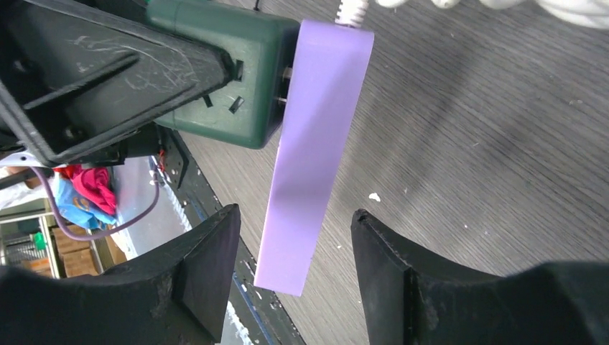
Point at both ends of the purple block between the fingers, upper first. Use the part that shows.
(339, 25) and (278, 291)
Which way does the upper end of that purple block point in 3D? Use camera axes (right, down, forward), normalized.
x=0.20, y=-0.87, z=-0.44
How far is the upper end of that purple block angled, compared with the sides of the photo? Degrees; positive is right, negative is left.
13
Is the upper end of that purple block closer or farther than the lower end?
Closer.
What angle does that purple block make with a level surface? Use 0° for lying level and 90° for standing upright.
2°.
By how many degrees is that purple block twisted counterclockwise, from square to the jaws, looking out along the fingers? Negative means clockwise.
-12
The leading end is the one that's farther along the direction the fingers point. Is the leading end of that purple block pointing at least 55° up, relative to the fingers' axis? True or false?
True.
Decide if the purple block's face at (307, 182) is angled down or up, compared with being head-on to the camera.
Down.
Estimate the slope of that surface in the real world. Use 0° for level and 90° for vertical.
43°.
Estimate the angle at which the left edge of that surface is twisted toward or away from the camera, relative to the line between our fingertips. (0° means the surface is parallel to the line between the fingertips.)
Away by 5°.
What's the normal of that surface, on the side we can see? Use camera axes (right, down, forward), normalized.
x=-0.08, y=0.45, z=-0.89
